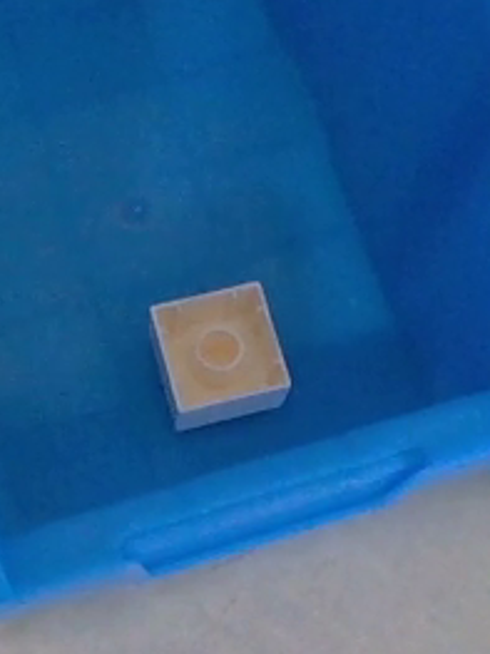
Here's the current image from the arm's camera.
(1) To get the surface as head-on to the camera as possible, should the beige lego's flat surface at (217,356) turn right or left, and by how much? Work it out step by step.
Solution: Normal (right, down, forward): (0.06, -0.36, -0.93)
Result: Turn it 2° left
